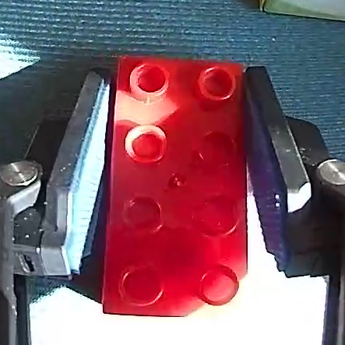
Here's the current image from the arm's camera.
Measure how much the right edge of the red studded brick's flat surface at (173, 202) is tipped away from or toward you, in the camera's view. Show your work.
Normal (right, down, forward): x=0.08, y=-0.15, z=-0.99
Result: 5° away from me.

